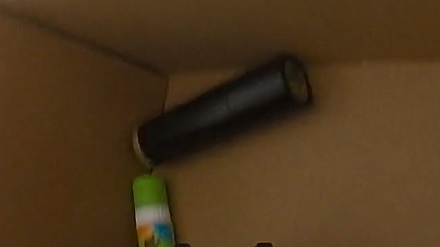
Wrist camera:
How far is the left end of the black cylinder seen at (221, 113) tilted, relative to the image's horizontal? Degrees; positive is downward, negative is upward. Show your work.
Ends: left (136, 152); right (307, 74)
Result: 25

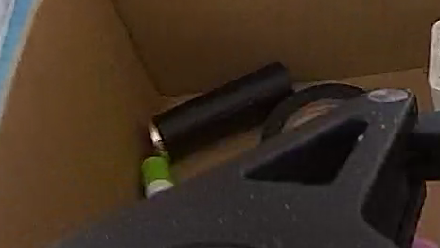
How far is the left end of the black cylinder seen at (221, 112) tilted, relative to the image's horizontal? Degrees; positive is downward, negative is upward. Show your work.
Ends: left (152, 150); right (291, 74)
Result: 29

